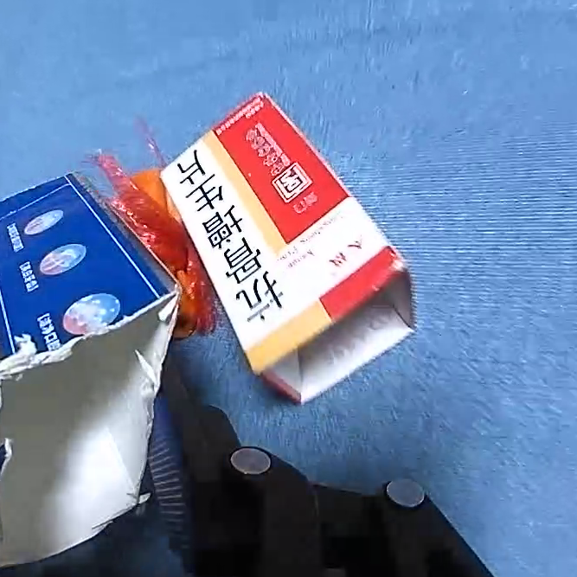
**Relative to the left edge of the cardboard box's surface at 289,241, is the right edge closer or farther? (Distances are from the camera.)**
Closer.

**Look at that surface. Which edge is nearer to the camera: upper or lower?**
The lower edge.

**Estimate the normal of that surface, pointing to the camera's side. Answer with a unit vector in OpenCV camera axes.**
[-0.37, -0.33, -0.87]

